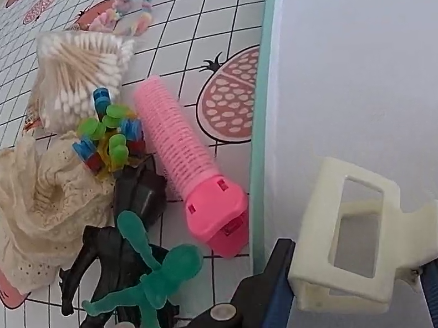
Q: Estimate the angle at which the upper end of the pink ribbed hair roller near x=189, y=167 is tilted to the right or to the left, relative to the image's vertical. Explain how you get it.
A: Ends: upper x=144, y=79; lower x=241, y=252
Result: Left by 29 deg
